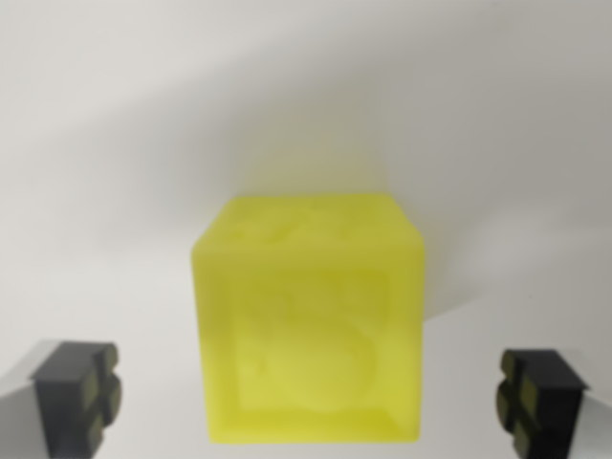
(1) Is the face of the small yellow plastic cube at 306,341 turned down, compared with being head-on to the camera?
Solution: Yes.
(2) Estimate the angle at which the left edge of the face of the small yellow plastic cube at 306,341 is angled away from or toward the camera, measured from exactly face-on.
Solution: Away by 1 deg.
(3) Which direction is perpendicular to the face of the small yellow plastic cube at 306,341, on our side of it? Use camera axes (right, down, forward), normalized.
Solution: [-0.02, 0.23, -0.97]
